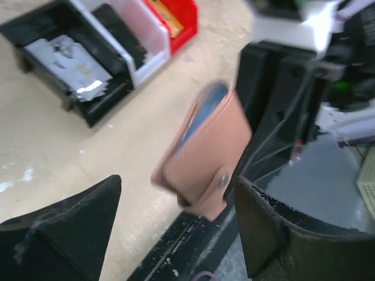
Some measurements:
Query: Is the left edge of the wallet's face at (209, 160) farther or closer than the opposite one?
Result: Closer
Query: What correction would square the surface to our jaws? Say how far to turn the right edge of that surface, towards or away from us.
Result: Turn it towards us by 44°
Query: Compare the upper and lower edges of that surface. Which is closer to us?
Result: Upper
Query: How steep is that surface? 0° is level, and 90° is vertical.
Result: 38°
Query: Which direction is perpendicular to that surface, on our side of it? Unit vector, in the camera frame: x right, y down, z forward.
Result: (0.69, 0.38, -0.61)
